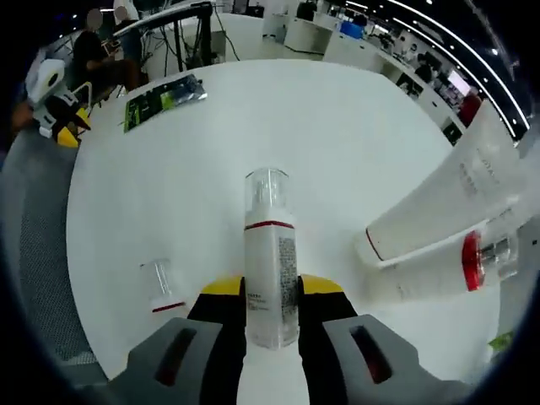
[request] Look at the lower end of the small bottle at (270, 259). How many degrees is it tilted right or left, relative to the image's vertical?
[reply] right by 2°
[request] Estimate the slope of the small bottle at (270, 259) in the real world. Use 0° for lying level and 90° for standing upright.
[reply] 8°
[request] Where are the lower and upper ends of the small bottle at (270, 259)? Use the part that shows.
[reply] (274, 349) and (267, 168)
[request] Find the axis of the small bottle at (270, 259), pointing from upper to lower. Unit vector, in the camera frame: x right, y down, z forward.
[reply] (0.04, 0.95, -0.30)
